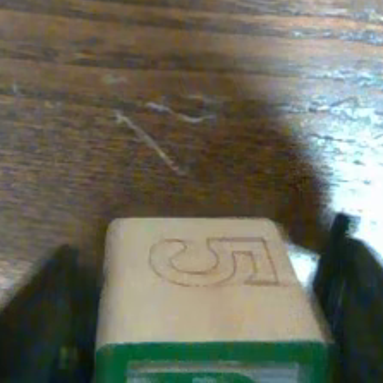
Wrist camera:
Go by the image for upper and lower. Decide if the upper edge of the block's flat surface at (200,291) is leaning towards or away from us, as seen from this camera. away
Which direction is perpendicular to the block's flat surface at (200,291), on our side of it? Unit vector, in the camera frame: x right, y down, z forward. x=0.00, y=-0.88, z=-0.47
